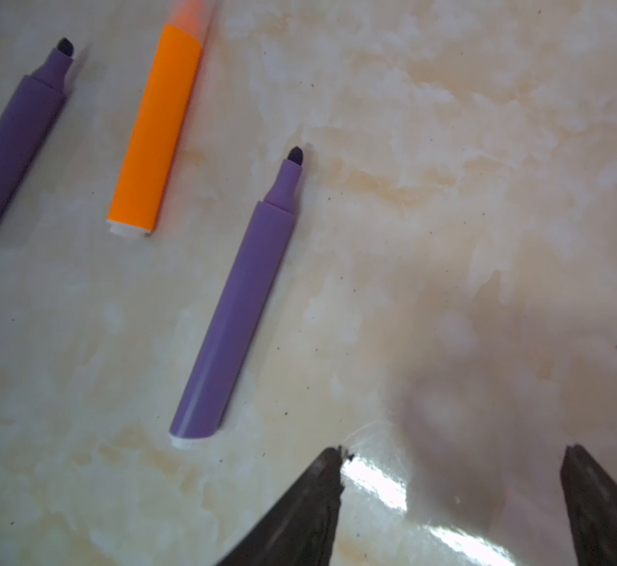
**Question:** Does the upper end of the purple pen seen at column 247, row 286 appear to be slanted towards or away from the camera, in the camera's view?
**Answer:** towards the camera

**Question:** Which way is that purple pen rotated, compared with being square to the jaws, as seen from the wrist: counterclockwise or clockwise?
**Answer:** clockwise

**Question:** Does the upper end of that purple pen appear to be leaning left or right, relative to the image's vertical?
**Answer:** right

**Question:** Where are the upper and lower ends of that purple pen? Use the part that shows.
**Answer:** column 300, row 148 and column 186, row 448

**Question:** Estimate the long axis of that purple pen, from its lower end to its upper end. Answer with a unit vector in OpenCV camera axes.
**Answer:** [0.34, -0.94, -0.08]

